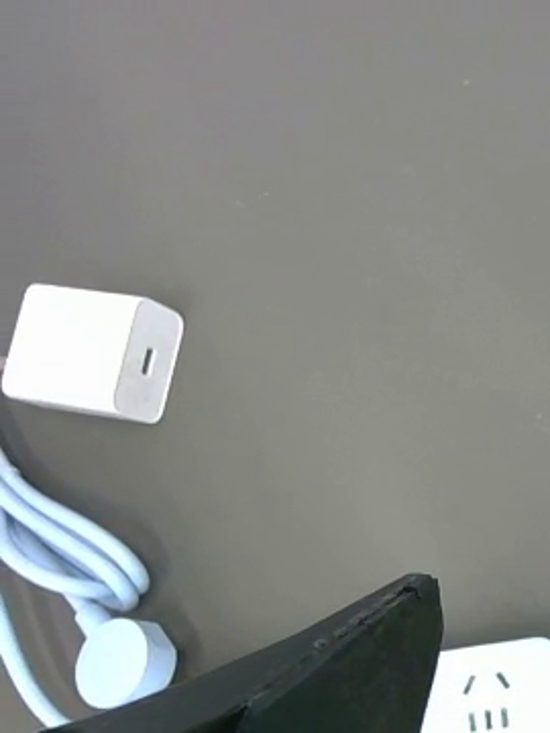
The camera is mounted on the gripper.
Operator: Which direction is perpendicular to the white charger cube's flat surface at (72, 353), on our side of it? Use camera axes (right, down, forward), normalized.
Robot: x=-0.50, y=-0.27, z=-0.82
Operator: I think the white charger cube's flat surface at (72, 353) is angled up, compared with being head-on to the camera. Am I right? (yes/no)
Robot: yes
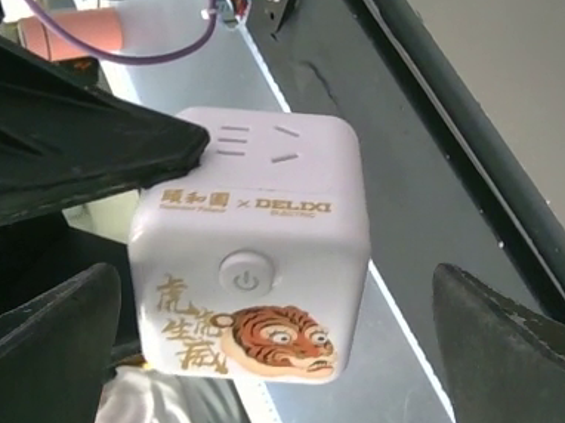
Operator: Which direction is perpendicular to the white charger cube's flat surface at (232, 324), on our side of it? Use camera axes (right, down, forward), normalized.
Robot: x=-0.05, y=0.59, z=-0.81
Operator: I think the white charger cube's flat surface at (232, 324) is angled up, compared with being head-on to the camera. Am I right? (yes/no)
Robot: no
